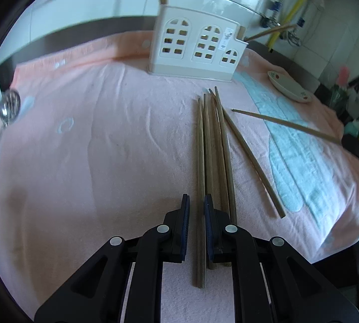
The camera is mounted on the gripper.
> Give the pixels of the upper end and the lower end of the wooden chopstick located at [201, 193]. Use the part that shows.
[199, 98] and [201, 288]
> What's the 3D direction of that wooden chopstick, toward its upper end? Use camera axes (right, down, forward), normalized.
x=0.07, y=-0.82, z=0.57
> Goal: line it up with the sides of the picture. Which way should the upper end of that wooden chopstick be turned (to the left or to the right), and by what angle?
turn it right by 1 degree
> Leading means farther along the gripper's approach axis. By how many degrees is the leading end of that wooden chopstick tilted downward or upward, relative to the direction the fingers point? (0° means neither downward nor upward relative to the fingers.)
up by 39 degrees
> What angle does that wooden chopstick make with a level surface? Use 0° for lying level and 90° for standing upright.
1 degree
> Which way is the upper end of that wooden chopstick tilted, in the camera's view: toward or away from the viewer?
away
